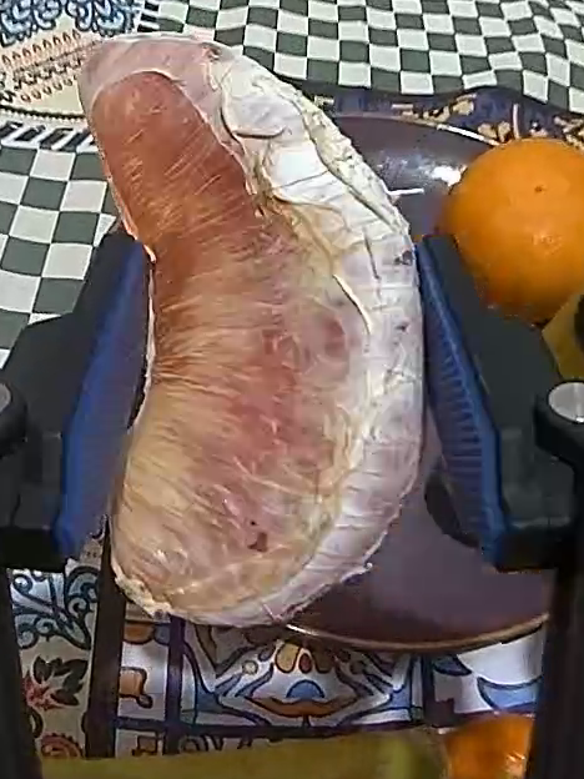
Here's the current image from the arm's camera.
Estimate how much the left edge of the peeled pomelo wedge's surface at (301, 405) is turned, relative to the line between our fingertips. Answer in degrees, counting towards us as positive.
-19

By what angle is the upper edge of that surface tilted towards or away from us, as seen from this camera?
2° away from us

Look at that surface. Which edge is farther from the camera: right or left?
the left edge

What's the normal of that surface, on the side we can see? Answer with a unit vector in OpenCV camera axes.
x=-0.30, y=-0.06, z=-0.95

